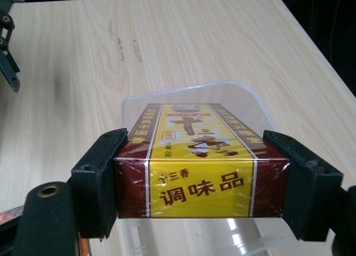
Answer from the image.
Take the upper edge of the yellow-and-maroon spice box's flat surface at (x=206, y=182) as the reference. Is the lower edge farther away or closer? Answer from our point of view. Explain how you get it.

Normal (right, down, forward): x=0.04, y=0.21, z=-0.98
Result: farther away

